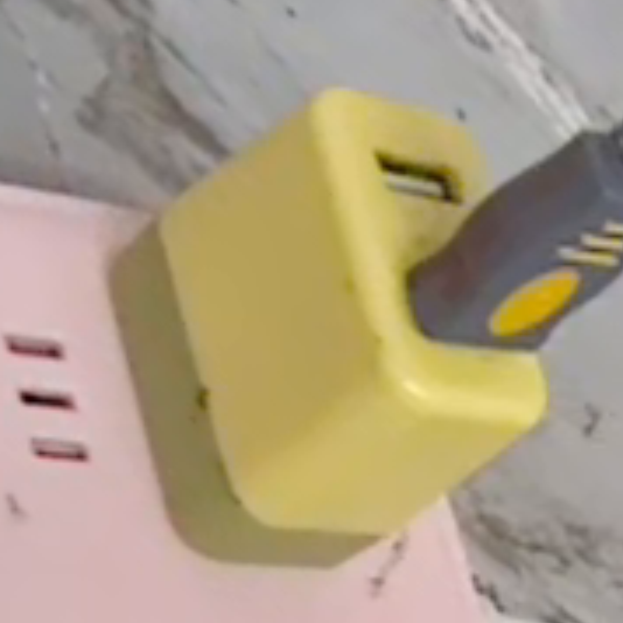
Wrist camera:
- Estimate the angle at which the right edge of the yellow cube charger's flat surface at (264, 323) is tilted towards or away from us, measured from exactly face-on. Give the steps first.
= Normal (right, down, forward): [-0.77, -0.10, -0.63]
Result: Towards by 52°.
